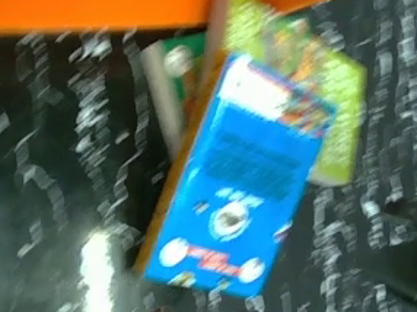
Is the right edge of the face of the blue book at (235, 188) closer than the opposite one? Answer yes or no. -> No.
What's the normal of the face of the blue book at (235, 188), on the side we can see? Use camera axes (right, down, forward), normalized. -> x=0.51, y=0.22, z=-0.83
